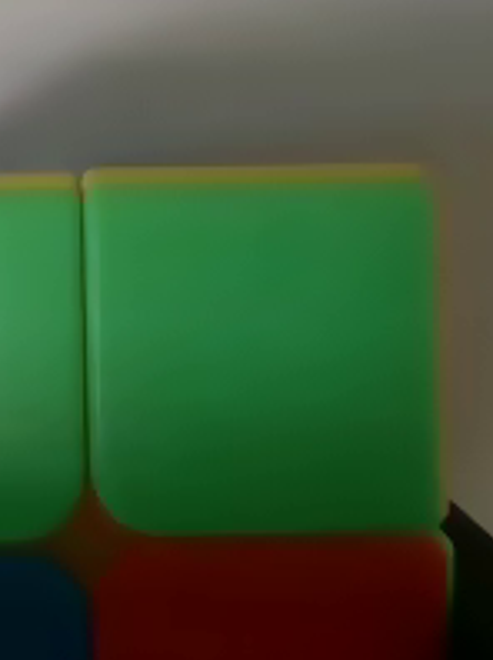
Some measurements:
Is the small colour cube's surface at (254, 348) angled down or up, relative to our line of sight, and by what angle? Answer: 3 degrees down
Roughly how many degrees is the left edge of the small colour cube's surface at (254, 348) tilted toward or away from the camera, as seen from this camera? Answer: 11 degrees toward
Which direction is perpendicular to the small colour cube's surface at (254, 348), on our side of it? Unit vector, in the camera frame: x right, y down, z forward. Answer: [0.18, 0.03, -0.98]
